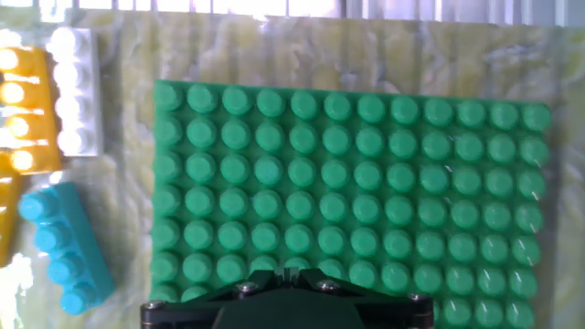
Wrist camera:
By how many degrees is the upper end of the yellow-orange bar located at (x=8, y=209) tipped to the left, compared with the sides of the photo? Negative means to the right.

-3

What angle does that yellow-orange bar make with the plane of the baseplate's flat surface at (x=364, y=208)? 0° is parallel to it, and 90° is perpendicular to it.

10°

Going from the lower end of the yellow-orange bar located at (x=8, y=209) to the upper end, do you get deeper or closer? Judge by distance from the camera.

closer

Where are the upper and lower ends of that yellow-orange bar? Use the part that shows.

(x=11, y=154) and (x=5, y=266)

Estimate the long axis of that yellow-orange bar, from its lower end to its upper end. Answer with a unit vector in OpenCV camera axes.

(0.21, -0.95, -0.23)

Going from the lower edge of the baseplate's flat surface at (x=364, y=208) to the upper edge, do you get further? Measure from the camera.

no

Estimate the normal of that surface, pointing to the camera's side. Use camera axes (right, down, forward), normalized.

(0.05, 0.08, -1.00)

